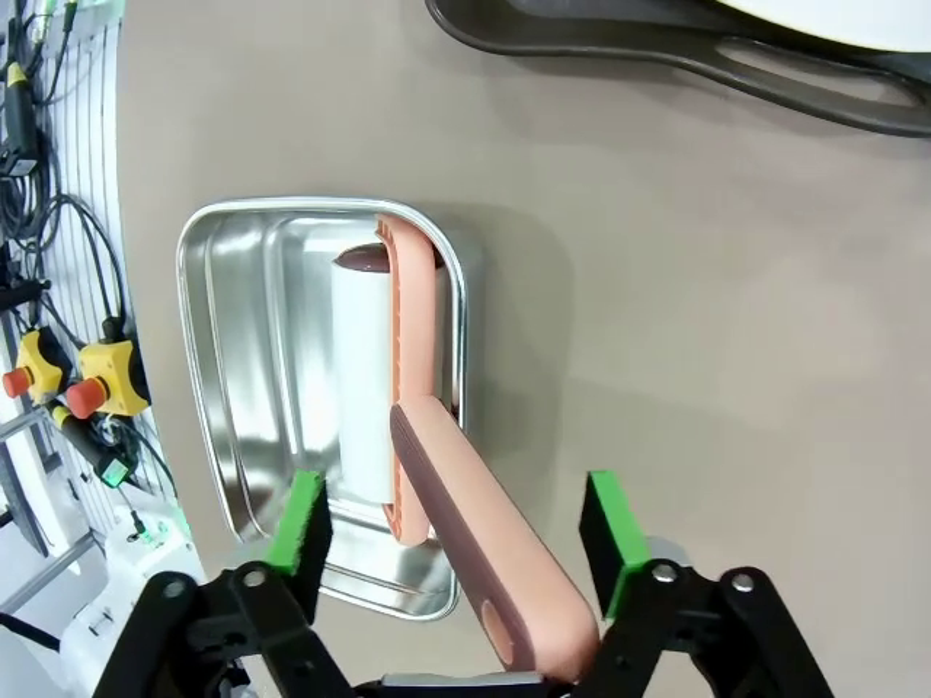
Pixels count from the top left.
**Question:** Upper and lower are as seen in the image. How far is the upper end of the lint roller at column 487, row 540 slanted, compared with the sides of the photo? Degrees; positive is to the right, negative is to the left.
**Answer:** -30

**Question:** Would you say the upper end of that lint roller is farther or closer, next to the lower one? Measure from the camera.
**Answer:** Farther

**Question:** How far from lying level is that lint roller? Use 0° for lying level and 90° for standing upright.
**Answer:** 52 degrees

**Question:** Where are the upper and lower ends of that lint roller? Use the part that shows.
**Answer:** column 406, row 396 and column 572, row 682

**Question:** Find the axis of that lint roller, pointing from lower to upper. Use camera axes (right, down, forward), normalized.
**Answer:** [-0.34, -0.37, 0.87]

